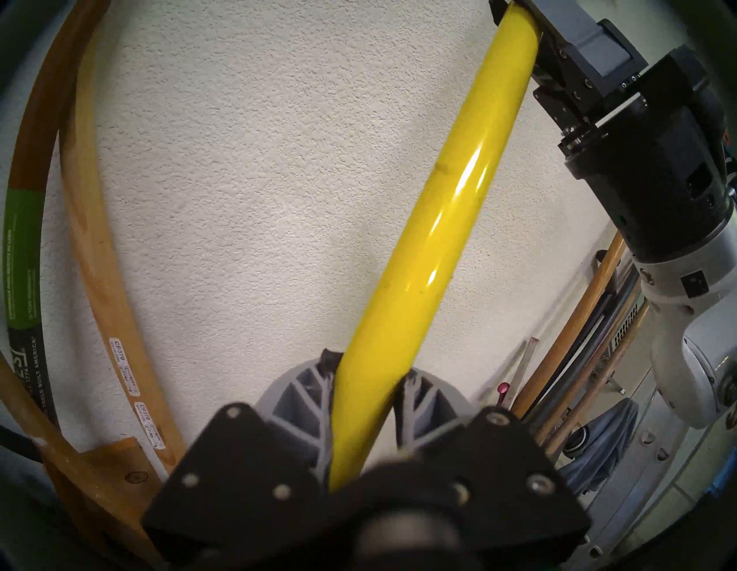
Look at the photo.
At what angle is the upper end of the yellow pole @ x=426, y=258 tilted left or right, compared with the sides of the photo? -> 23 degrees right
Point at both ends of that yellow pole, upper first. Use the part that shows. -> x=524, y=6 and x=325, y=484
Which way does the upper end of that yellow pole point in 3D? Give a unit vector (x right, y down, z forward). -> (0.40, -0.91, 0.03)
